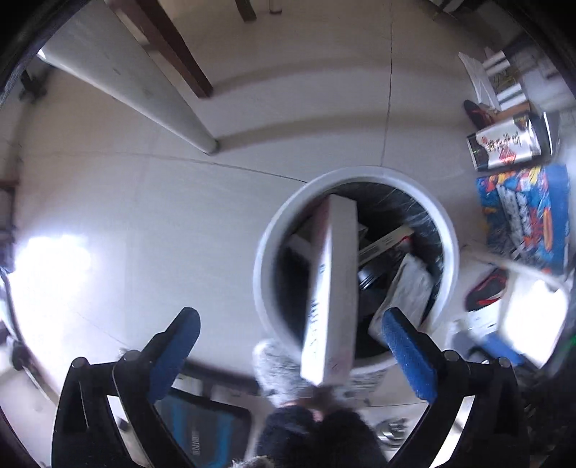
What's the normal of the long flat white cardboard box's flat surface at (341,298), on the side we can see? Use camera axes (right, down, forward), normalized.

(0.25, -0.35, -0.90)

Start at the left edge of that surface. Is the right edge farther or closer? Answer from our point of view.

Farther.

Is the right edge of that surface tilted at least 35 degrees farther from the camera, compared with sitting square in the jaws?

No.

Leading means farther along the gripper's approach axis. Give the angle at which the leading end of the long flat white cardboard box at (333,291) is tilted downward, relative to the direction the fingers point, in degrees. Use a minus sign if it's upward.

-56

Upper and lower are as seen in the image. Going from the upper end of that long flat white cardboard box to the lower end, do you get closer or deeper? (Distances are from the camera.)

Closer.

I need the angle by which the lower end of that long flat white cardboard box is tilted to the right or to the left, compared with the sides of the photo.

Left by 4 degrees.

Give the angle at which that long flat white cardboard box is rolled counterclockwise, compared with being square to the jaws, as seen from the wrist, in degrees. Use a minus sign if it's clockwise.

-7

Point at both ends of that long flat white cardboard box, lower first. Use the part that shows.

(324,387) and (336,194)

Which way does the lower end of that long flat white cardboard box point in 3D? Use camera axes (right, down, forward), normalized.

(-0.10, 0.92, -0.37)

